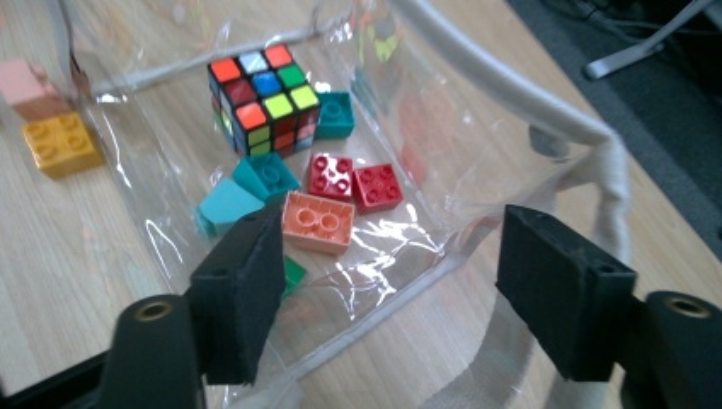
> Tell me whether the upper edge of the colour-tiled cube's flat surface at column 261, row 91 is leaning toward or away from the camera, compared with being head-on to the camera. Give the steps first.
Normal (right, down, forward): x=0.25, y=-0.35, z=-0.90
Result: away
